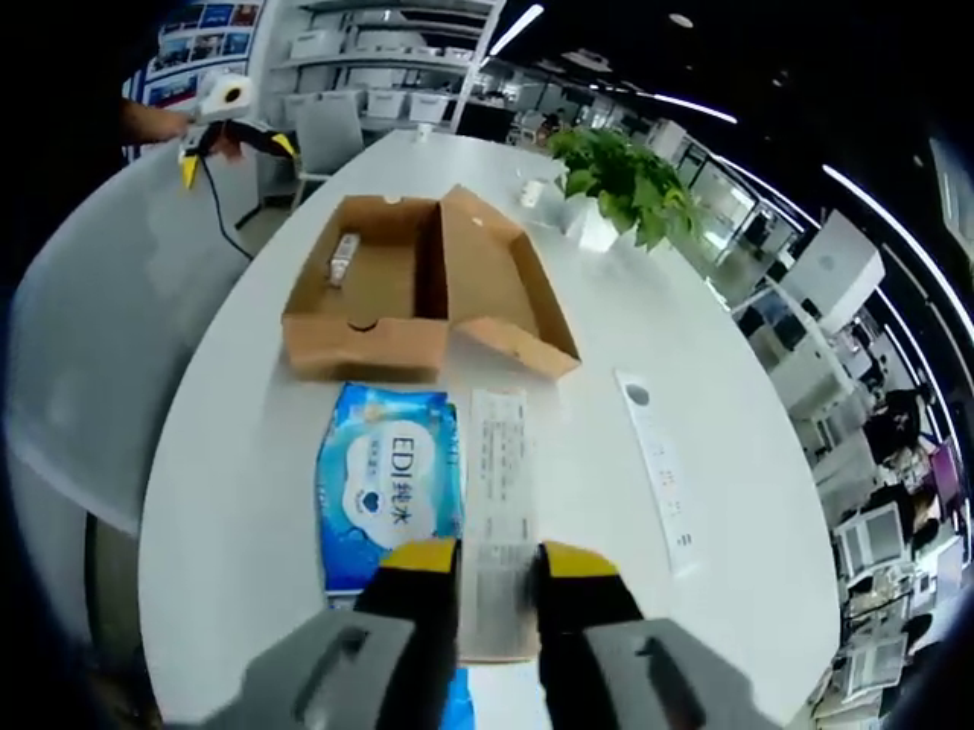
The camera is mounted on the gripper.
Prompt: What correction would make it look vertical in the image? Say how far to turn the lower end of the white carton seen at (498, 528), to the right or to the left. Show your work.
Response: Ends: lower (495, 663); upper (501, 390)
Result: turn it 1 degree right

